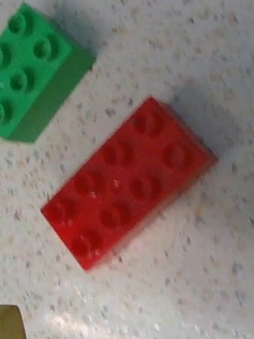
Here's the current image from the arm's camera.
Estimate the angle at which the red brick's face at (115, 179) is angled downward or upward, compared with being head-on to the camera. Downward by 2 degrees
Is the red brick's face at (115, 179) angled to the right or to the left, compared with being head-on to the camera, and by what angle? To the left by 24 degrees
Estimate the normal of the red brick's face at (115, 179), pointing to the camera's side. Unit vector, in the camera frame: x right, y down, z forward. x=-0.38, y=0.00, z=-0.93
